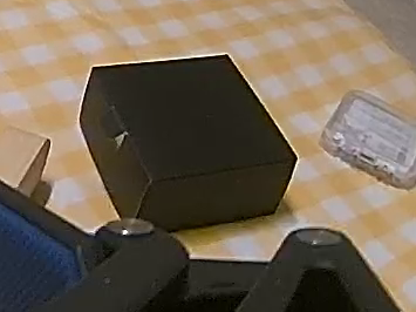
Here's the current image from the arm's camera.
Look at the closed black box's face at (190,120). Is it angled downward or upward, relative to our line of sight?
Up
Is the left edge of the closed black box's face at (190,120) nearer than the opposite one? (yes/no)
Yes
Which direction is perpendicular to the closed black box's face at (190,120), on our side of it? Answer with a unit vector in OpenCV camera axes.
x=0.30, y=-0.73, z=-0.61
